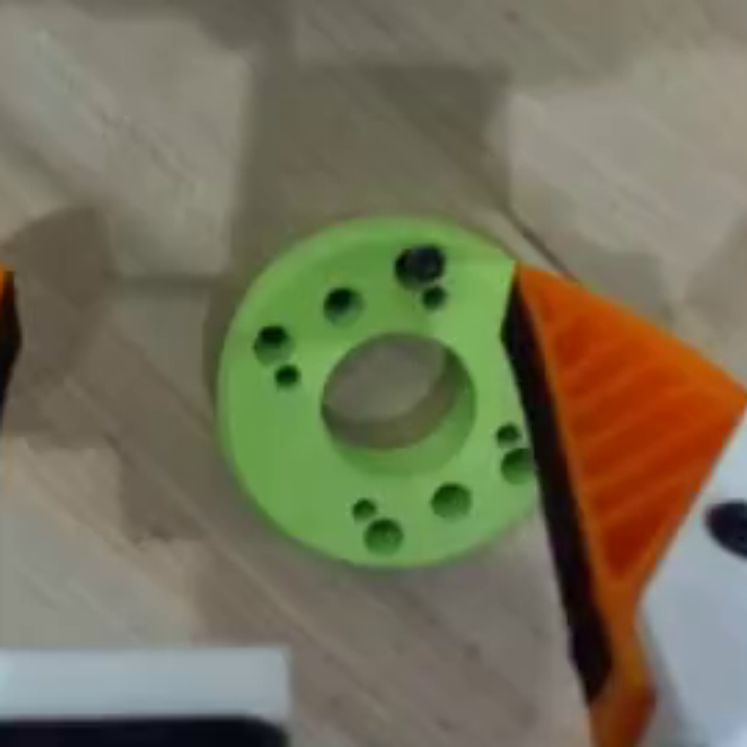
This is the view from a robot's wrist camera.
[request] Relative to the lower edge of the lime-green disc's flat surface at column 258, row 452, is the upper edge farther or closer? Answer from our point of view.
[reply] Closer.
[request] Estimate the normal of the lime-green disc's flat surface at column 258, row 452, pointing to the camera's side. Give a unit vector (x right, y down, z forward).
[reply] (0.10, 0.29, -0.95)
